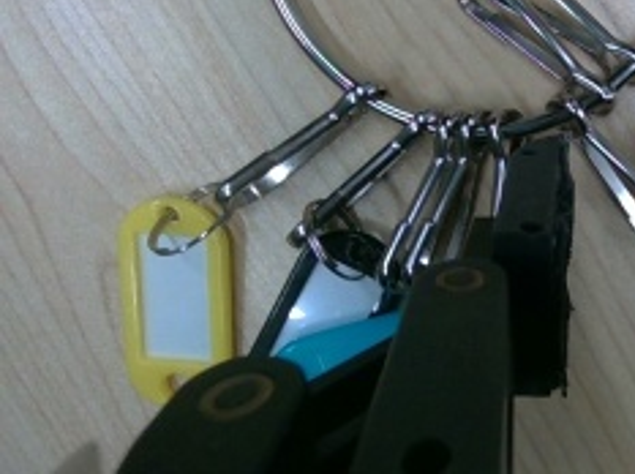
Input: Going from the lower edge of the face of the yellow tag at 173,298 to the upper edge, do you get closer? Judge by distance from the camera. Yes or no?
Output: Yes
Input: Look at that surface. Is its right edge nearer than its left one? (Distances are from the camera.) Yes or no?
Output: Yes
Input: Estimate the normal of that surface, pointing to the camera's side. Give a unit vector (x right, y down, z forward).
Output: x=-0.35, y=0.31, z=-0.89
